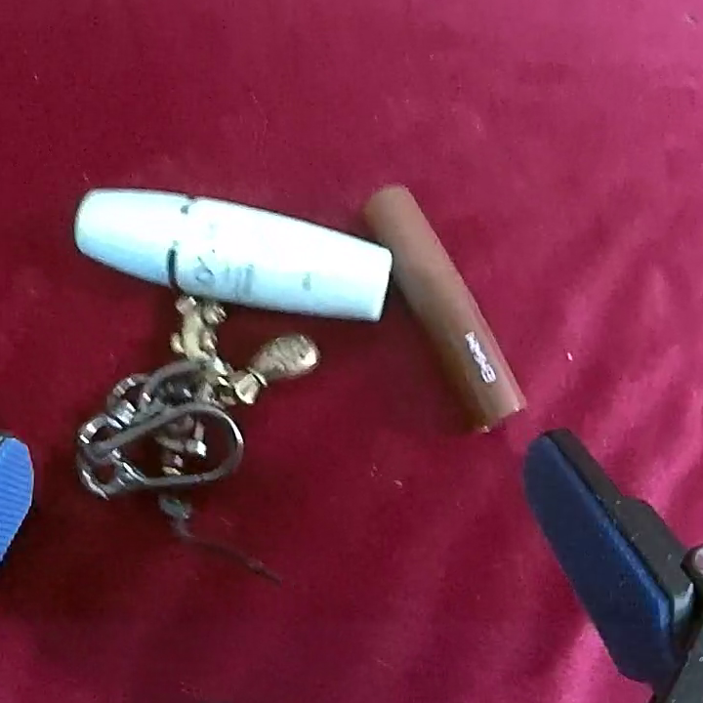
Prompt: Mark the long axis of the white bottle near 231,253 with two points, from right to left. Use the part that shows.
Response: 387,289 and 76,217

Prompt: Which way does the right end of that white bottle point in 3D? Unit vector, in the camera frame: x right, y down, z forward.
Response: x=0.97, y=0.23, z=0.03

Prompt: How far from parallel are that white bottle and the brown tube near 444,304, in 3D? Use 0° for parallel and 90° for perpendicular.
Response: 53°

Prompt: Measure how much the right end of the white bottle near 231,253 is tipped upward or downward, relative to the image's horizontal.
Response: 13° down

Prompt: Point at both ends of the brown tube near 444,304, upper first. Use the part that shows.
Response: 378,192 and 507,418

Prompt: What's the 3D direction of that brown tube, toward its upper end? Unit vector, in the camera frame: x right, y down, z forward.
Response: x=-0.42, y=-0.85, z=0.30

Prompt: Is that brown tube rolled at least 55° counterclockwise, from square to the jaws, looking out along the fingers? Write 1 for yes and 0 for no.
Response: 0

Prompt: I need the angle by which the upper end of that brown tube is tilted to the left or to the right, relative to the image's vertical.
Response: 30° left

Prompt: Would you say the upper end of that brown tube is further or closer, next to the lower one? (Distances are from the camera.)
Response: further

